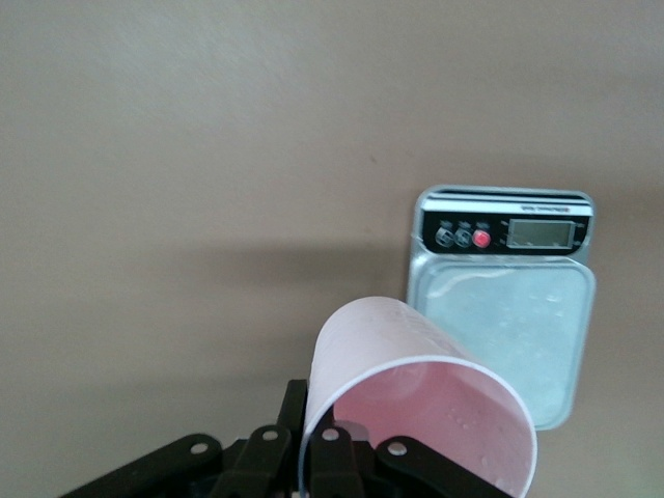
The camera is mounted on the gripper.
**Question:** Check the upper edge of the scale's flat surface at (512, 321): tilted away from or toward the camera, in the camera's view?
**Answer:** toward the camera

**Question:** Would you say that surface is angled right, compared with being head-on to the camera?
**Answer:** yep

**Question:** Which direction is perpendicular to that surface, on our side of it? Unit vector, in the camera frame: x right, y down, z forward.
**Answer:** [0.11, 0.26, -0.96]

